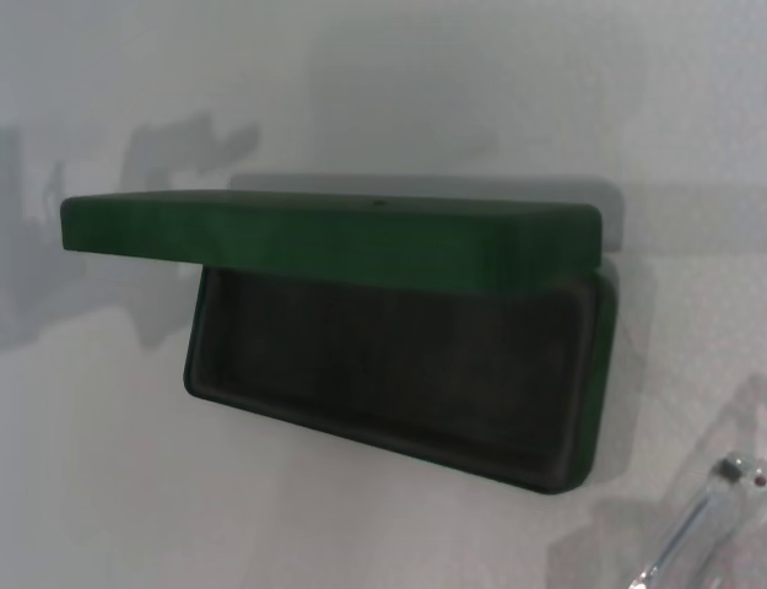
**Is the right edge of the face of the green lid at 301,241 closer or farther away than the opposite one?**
closer

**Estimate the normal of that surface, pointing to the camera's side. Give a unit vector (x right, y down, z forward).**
x=-0.56, y=-0.03, z=-0.83

